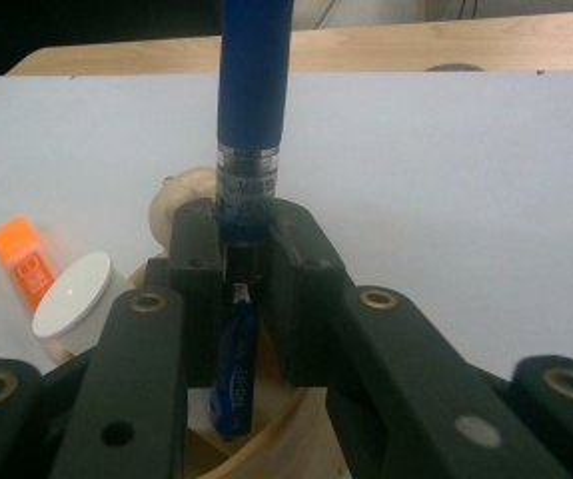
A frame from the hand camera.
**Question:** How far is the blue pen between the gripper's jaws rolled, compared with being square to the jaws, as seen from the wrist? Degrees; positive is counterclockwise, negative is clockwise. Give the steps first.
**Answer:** Ends: lower (231,440); upper (259,0)
Axis, upper to lower (right, down, forward): x=-0.10, y=0.89, z=0.44
Fingers: x=-0.18, y=-0.31, z=0.94
Result: -1

